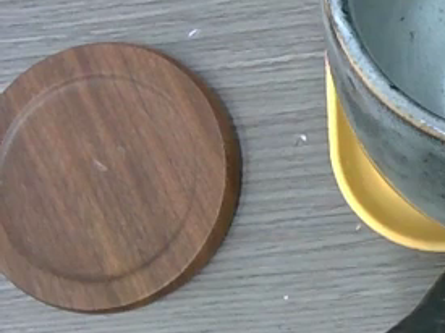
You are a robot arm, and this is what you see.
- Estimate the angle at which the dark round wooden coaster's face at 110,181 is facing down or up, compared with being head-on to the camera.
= Up by 7 degrees
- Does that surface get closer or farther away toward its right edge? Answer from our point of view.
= Closer
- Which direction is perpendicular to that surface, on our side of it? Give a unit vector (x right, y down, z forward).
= (-0.47, -0.12, -0.87)
